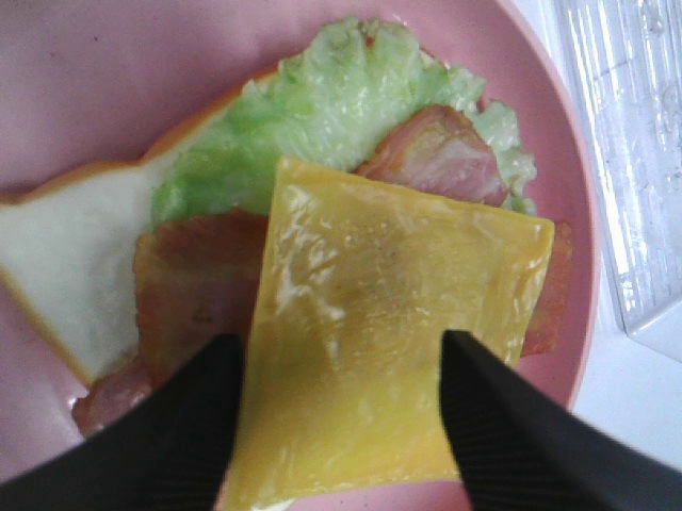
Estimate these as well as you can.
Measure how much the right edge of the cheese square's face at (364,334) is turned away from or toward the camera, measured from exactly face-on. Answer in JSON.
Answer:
{"direction": "away", "degrees": 29}
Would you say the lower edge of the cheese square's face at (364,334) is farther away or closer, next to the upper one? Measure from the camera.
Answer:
farther away
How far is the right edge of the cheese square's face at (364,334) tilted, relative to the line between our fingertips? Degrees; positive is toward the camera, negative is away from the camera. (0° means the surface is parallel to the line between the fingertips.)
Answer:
-24
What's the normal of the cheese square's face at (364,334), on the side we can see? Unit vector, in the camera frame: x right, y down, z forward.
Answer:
x=0.43, y=0.12, z=-0.90
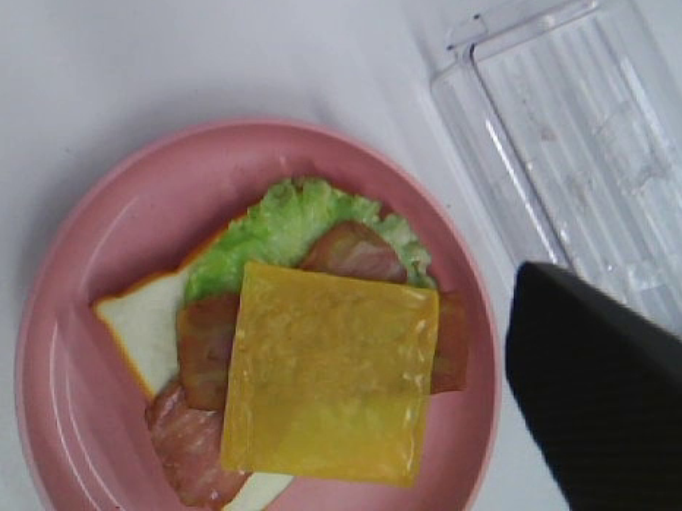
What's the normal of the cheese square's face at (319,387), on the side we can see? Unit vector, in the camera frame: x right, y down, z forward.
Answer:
x=0.35, y=-0.02, z=-0.94
